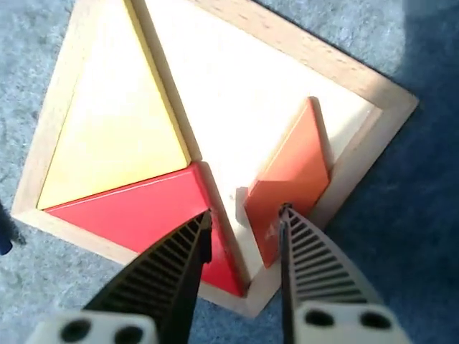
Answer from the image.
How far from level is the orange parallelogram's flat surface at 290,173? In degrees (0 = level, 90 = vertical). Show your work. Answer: Normal (right, down, forward): x=-0.10, y=0.33, z=-0.94
Up: x=-0.05, y=0.39, z=-0.92
Result: 4 deg.
